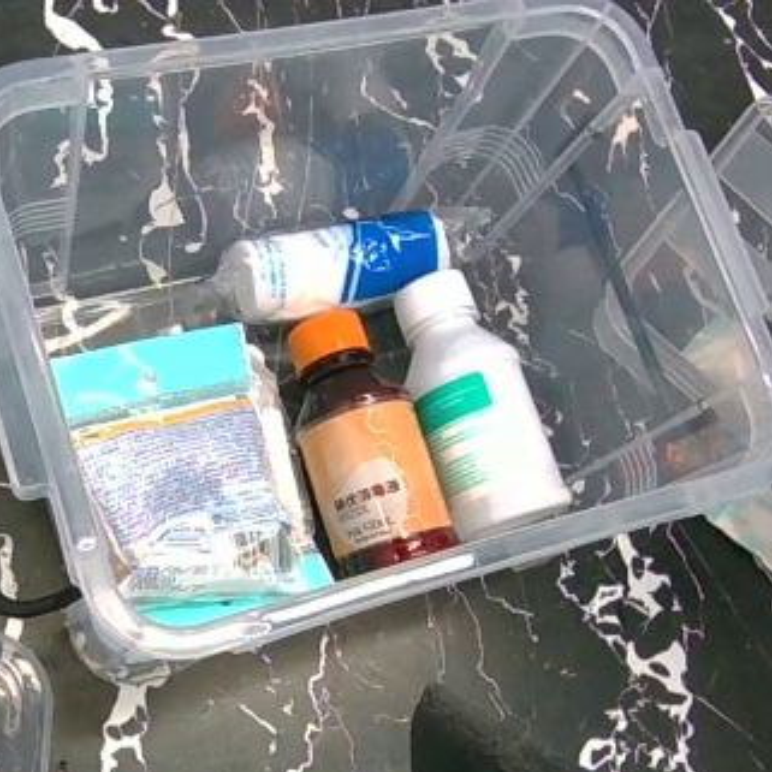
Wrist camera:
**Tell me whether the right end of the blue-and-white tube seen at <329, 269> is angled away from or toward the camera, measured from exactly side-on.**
Away

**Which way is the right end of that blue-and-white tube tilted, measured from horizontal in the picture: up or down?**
Up

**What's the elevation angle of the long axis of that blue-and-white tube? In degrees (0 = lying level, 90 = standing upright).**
6 degrees

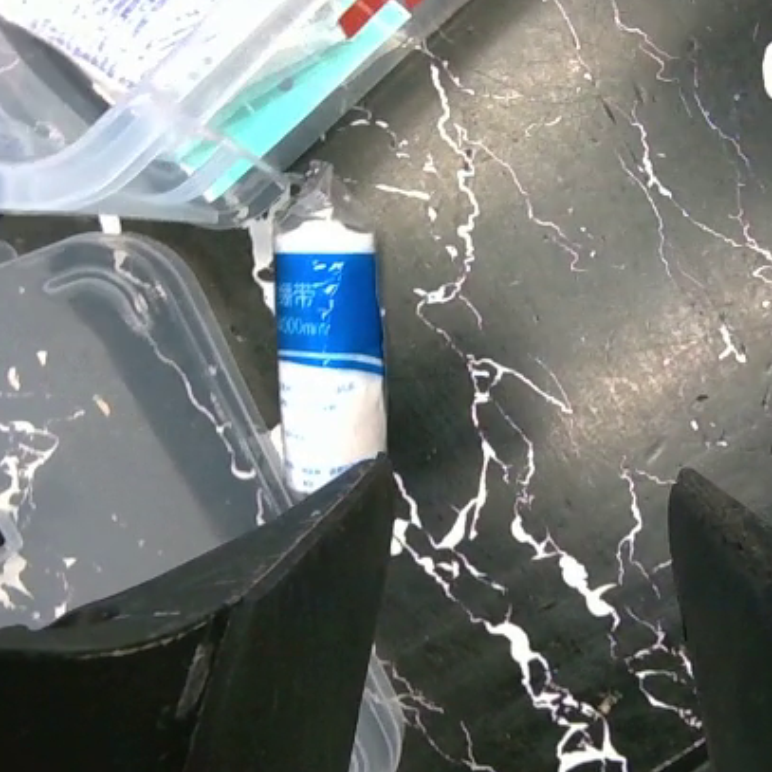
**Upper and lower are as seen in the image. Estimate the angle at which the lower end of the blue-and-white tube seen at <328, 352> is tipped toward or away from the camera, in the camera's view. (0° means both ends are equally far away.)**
Away by 8 degrees

